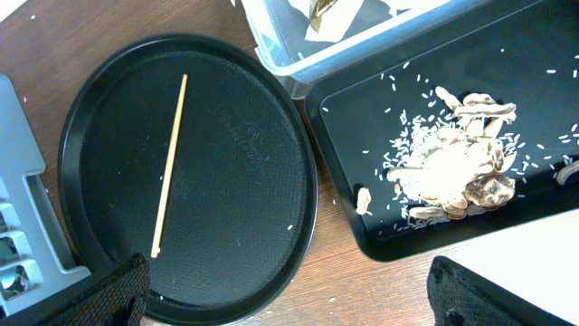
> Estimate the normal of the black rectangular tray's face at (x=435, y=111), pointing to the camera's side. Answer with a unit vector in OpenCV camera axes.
x=-0.25, y=0.04, z=-0.97
